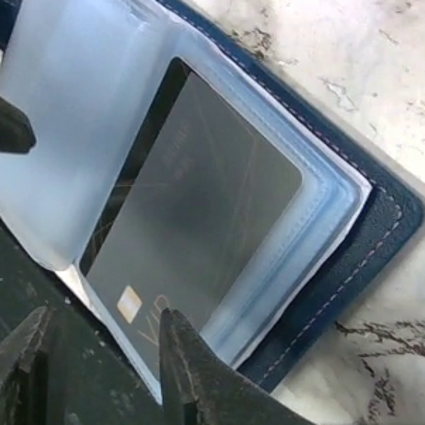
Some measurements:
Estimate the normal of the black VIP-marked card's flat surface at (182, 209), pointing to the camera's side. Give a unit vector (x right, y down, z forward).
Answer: (-0.64, 0.12, -0.76)
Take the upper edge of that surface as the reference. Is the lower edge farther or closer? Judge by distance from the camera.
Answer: farther
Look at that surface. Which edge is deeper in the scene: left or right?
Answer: left
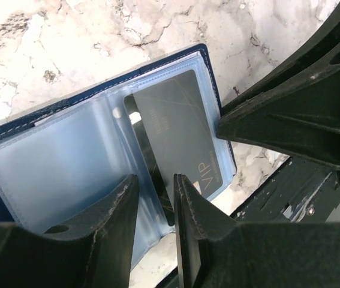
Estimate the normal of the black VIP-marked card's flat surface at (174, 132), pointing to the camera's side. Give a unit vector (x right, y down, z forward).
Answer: (0.59, 0.08, -0.80)
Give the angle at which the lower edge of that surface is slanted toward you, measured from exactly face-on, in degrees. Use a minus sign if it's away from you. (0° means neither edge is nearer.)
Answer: -3
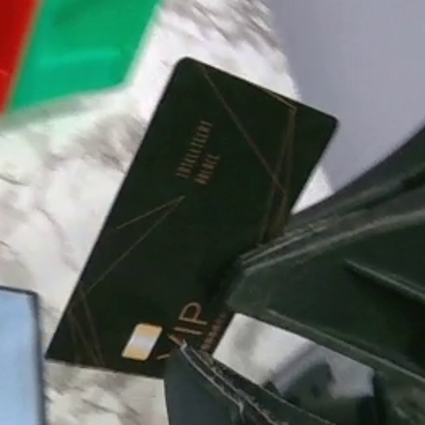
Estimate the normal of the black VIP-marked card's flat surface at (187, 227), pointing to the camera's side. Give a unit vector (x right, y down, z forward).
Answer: (0.48, 0.41, -0.78)
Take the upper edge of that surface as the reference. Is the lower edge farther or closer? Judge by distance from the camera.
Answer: farther
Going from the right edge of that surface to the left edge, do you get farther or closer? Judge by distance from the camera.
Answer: closer
